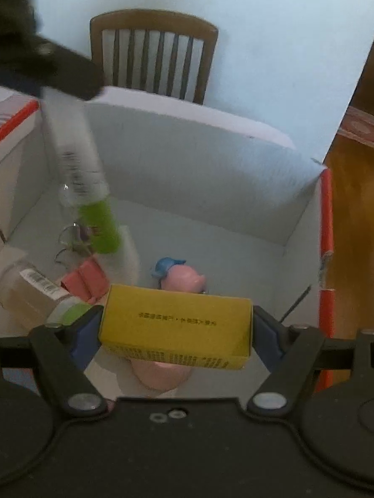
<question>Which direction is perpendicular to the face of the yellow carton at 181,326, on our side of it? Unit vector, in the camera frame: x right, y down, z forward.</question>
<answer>[0.02, -0.56, -0.83]</answer>
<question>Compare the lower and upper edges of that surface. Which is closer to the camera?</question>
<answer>lower</answer>
